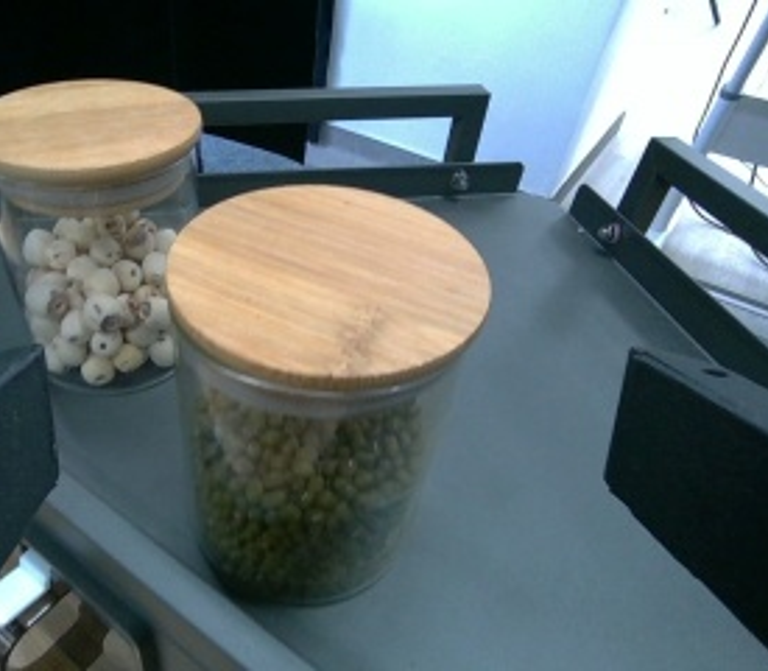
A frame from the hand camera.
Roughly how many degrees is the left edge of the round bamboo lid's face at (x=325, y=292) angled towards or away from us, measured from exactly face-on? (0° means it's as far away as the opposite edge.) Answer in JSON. {"direction": "towards", "degrees": 8}
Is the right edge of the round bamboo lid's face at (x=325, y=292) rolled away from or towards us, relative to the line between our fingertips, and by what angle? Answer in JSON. {"direction": "away", "degrees": 1}
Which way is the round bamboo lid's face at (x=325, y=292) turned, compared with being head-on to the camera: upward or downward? Up
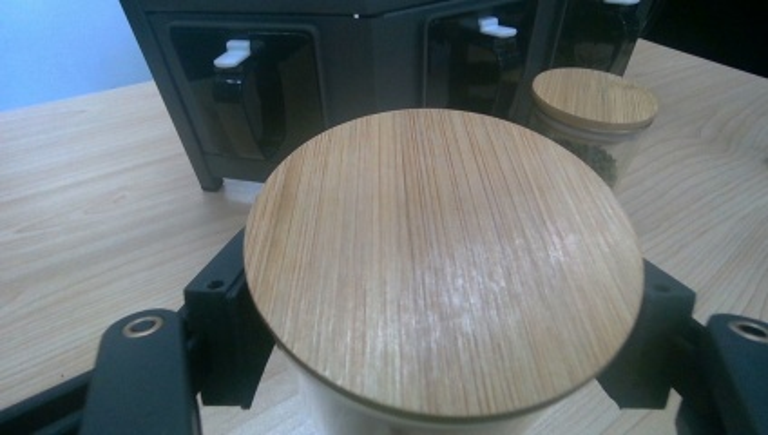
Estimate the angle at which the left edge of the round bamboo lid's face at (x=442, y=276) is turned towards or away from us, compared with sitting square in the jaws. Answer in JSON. {"direction": "away", "degrees": 1}
